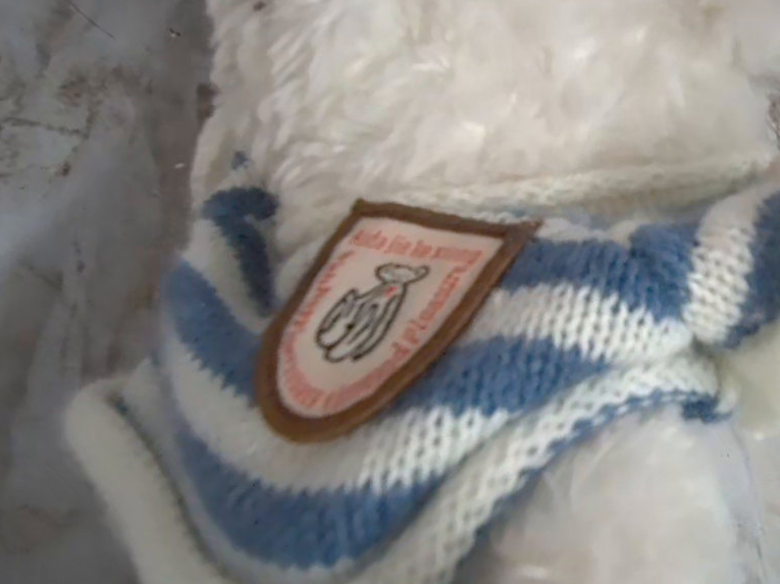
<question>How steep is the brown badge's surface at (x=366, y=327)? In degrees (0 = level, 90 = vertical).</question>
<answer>48 degrees</answer>
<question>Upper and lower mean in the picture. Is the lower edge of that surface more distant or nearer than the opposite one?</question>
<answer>nearer</answer>
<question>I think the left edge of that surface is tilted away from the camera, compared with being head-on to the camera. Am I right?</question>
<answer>yes</answer>
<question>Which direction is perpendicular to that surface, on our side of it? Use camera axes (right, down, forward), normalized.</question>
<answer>x=-0.50, y=-0.61, z=-0.62</answer>
